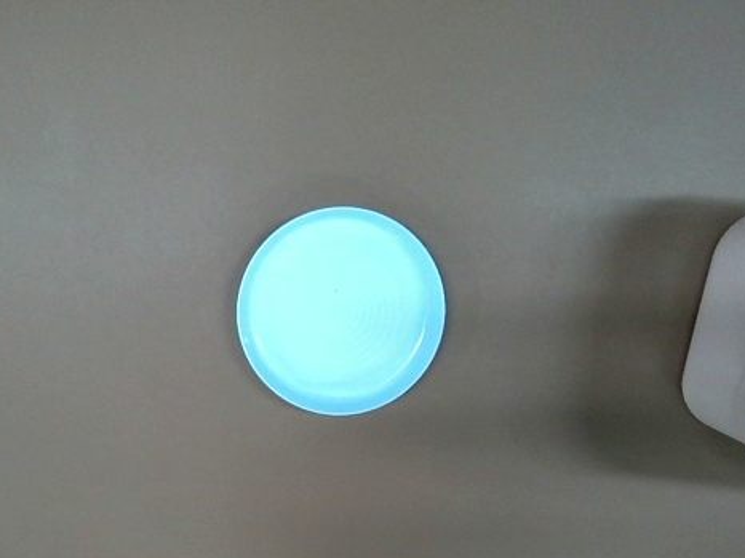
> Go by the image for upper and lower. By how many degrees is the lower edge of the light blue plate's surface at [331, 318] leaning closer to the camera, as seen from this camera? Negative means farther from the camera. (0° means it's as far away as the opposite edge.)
-5
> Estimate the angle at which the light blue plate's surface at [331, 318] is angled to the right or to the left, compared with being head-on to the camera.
2° to the right
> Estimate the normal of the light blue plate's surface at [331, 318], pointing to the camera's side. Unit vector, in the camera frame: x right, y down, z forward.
[0.10, 0.02, -0.99]
